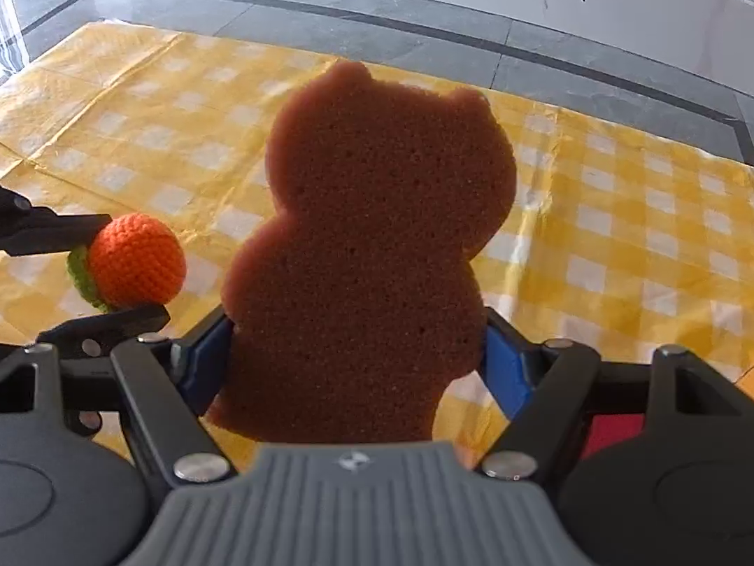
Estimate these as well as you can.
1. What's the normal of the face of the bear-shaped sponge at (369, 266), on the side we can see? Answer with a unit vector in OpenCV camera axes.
(0.05, 0.05, -1.00)
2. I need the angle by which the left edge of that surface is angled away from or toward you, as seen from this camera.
Toward me by 2 deg.
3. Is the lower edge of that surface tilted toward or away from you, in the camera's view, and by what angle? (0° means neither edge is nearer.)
Away from me by 1 deg.
